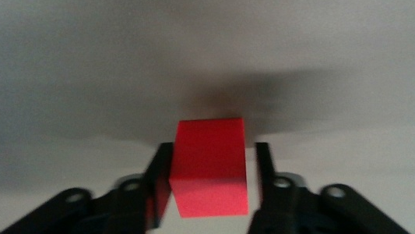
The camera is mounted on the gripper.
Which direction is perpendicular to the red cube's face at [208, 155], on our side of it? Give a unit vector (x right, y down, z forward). (-0.10, -0.62, -0.78)
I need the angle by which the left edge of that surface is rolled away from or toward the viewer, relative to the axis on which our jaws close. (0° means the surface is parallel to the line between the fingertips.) 2° away
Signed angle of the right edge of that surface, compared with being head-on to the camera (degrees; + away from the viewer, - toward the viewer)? -7
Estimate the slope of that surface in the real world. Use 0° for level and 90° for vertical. 86°
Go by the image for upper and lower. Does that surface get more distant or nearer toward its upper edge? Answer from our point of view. More distant
